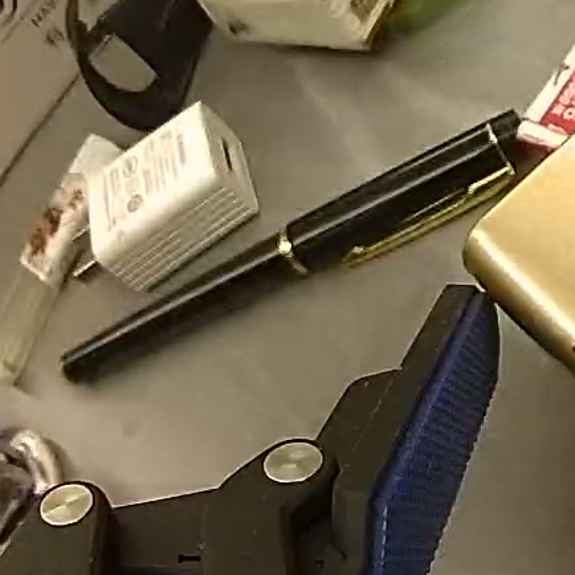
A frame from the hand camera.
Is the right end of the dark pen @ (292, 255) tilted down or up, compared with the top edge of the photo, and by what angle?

26 degrees up

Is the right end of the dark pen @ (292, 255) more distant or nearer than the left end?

Nearer

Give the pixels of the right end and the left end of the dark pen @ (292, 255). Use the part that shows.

(530, 141) and (60, 368)

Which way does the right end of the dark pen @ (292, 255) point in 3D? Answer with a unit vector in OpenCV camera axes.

x=0.83, y=-0.39, z=-0.41

